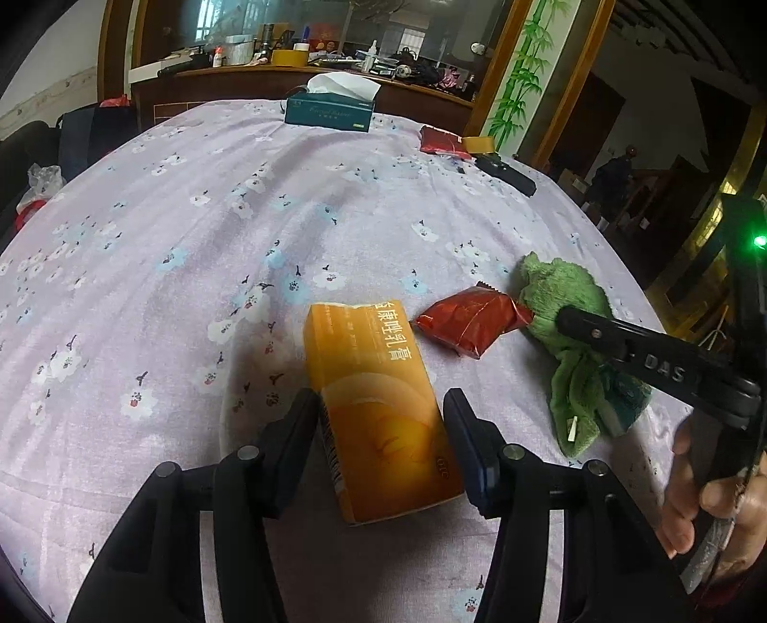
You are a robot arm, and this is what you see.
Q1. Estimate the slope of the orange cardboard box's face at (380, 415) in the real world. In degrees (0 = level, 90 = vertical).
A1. 5 degrees

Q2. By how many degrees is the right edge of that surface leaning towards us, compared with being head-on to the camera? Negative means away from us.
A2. -9

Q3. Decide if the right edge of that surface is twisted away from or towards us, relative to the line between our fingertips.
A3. away

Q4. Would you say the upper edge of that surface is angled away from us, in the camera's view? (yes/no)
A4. yes

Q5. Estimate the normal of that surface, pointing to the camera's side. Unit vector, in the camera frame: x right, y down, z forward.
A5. [0.16, -0.64, -0.75]

